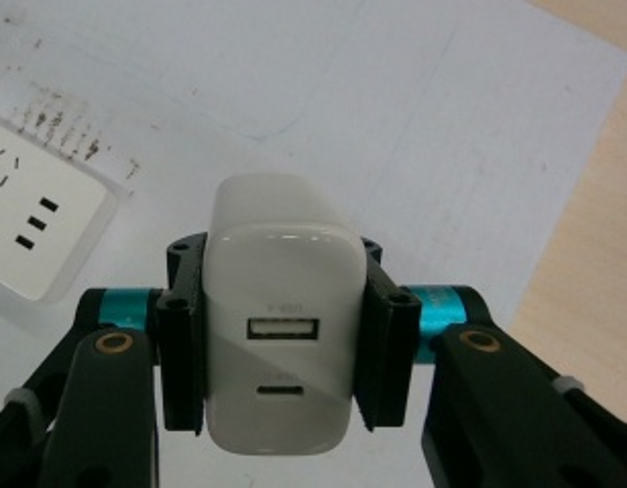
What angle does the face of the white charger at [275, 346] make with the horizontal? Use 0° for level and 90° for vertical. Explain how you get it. Normal (right, down, forward): [0.20, 0.30, -0.93]
Up: [0.19, -0.15, -0.97]
Result: 26 deg.
